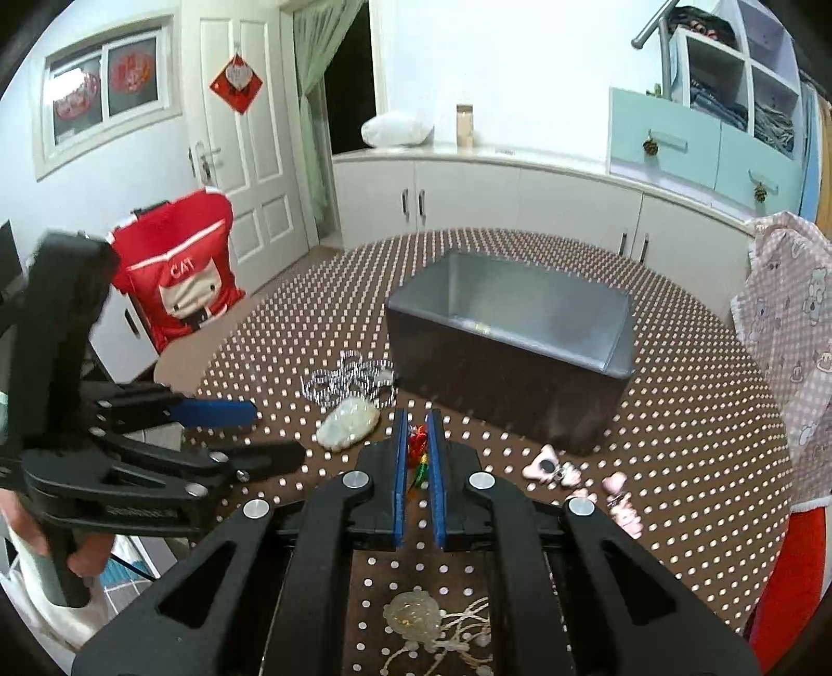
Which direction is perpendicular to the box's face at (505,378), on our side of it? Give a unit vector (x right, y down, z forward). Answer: x=-0.52, y=0.54, z=-0.67
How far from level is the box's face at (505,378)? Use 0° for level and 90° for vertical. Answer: 89°
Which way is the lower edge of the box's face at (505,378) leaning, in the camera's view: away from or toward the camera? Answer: Away from the camera
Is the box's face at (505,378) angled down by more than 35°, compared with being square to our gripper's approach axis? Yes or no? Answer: No
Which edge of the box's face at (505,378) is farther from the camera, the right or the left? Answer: The left edge
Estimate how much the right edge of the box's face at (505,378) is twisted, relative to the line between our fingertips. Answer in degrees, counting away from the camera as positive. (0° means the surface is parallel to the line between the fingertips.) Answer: -31
